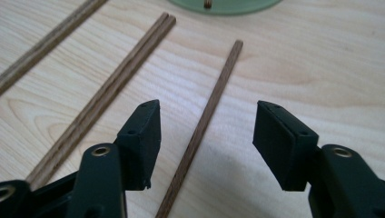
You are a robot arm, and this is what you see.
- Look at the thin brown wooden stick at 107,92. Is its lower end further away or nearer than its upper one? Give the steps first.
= Ends: lower 29,187; upper 171,14
Axis, upper to lower (right, down, forward): (-0.47, 0.80, -0.38)
Result: Nearer
